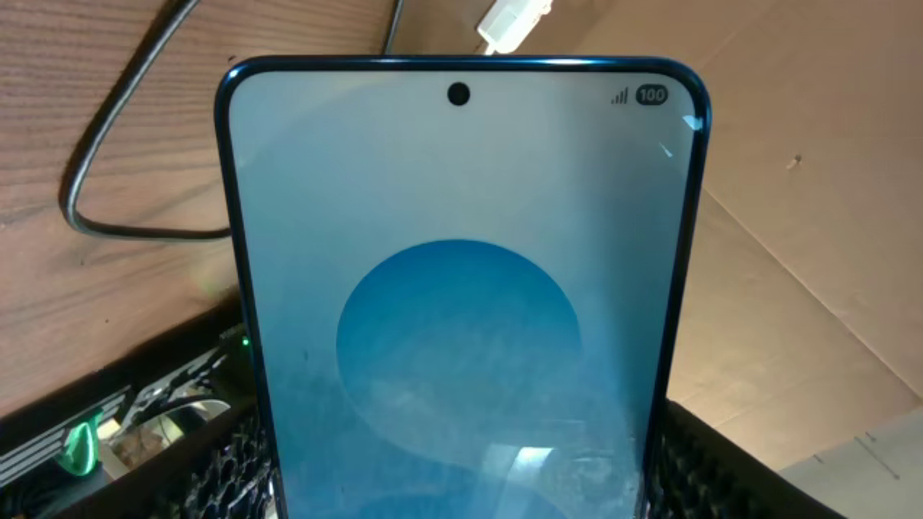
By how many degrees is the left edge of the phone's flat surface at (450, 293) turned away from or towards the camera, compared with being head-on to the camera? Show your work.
Normal (right, down, forward): [-0.03, 0.29, -0.96]
Result: 3 deg away from the camera

